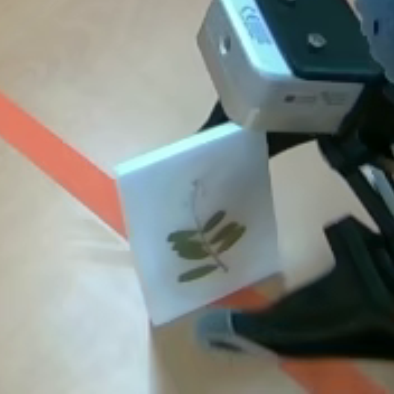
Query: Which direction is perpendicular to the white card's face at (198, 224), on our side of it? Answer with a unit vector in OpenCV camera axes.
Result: [0.46, 0.64, -0.62]
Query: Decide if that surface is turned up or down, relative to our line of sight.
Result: Down.
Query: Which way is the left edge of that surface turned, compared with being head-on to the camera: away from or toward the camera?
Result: Toward.
